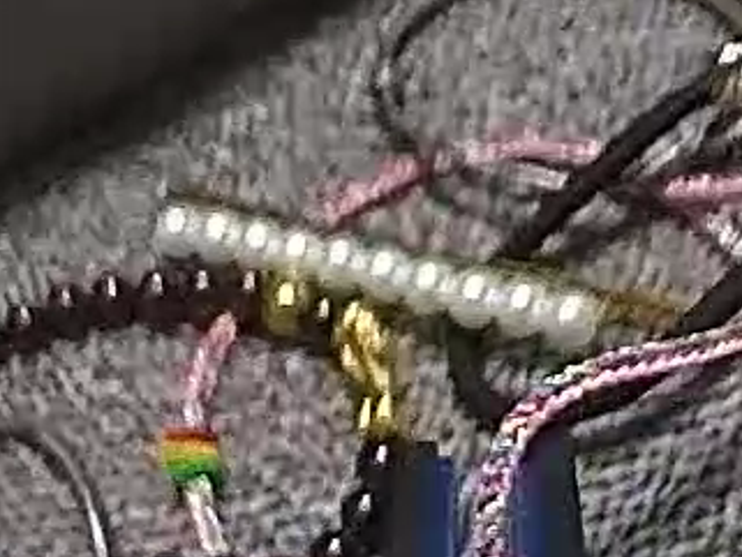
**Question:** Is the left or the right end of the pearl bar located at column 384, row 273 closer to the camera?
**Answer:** Right.

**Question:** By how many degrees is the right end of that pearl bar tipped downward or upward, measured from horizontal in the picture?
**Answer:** Down by 14°.

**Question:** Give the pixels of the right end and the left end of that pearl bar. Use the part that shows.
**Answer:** column 610, row 328 and column 159, row 215

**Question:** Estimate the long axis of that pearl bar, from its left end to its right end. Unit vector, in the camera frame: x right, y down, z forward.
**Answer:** [0.87, 0.22, -0.44]

